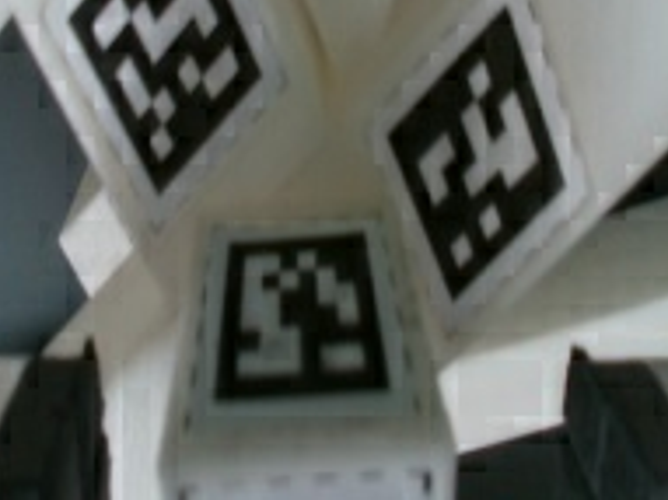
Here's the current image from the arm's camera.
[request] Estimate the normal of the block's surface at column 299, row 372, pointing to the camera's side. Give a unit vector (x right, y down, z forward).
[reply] x=-0.03, y=-0.85, z=-0.52
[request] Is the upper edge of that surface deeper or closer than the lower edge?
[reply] deeper
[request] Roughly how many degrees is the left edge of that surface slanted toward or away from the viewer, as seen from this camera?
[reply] away from the viewer by 5 degrees
